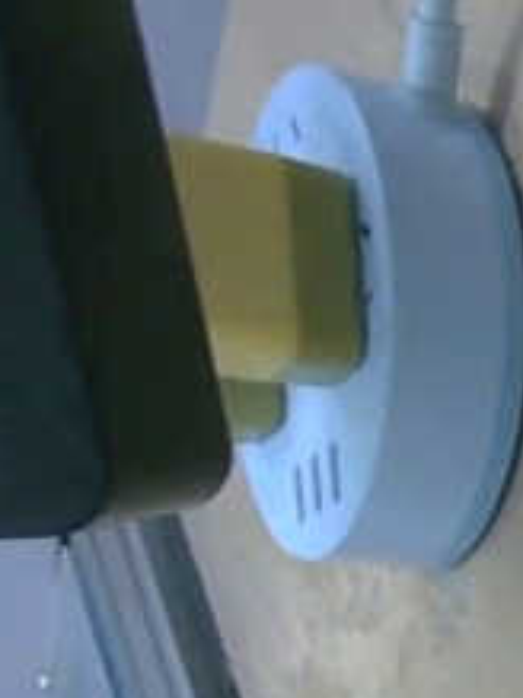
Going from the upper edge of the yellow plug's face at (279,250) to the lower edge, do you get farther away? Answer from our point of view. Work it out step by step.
Normal (right, down, forward): x=0.23, y=-0.24, z=-0.94
Result: No.
